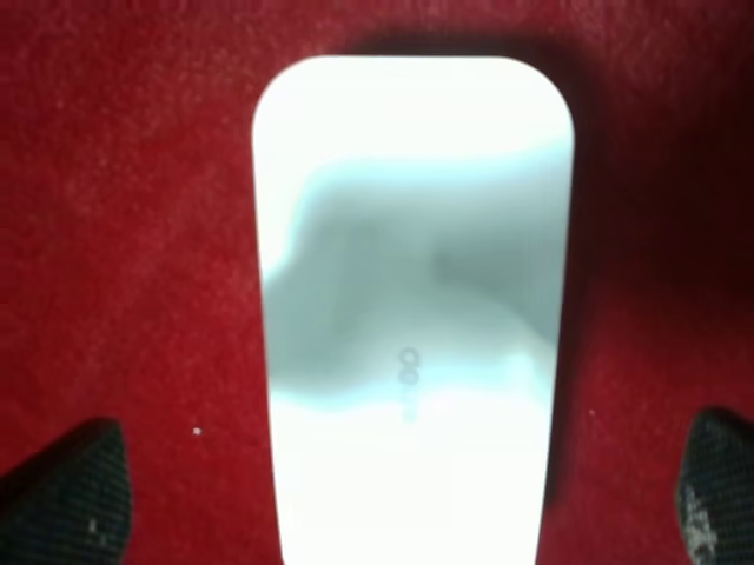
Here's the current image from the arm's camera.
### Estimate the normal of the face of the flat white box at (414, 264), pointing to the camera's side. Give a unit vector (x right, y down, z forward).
[-0.07, 0.32, -0.94]

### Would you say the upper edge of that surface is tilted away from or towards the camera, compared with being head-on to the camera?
towards

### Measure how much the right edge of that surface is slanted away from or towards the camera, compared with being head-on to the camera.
towards by 1 degree

